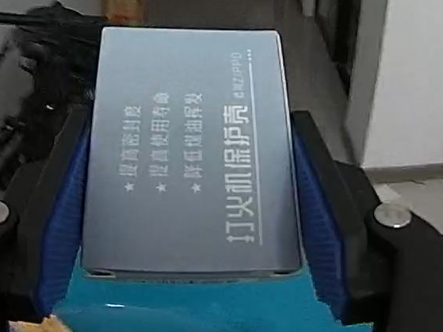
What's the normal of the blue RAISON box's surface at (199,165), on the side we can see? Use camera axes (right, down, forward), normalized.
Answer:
[0.10, -0.34, -0.94]
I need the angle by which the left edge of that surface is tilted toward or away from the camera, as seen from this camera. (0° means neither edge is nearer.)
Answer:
3 degrees toward.
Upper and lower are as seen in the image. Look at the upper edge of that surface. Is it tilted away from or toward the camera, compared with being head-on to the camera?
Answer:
Away.
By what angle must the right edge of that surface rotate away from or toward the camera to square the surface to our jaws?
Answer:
Turn it 2 degrees toward the camera.
